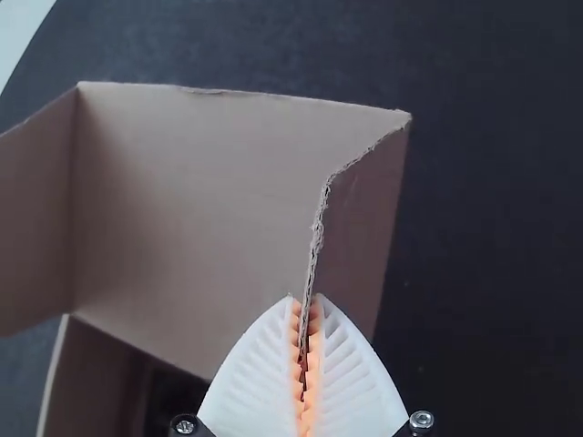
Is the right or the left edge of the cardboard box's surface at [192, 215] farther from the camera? The left edge.
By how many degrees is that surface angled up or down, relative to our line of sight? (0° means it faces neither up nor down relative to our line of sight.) 0 degrees.
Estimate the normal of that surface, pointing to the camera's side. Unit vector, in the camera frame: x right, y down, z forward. [-0.41, 0.01, -0.91]
